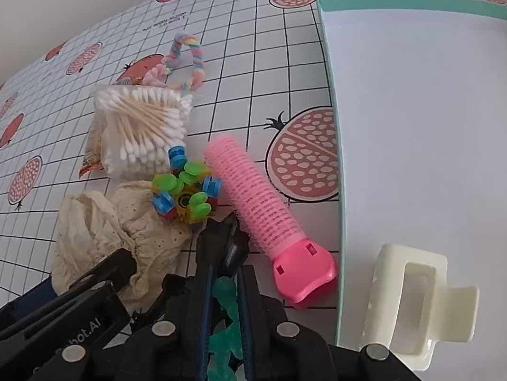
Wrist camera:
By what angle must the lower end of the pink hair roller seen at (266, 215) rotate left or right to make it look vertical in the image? Turn it 33° left
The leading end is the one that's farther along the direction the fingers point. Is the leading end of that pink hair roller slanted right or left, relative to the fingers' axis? Left
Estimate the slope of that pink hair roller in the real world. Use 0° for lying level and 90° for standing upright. 2°
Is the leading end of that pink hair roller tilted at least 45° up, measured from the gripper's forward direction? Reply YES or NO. NO
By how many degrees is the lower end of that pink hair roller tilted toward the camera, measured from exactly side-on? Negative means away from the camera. 31
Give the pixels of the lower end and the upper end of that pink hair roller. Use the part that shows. (315, 292) and (215, 138)
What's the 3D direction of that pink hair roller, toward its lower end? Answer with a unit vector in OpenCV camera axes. (0.47, 0.70, -0.54)
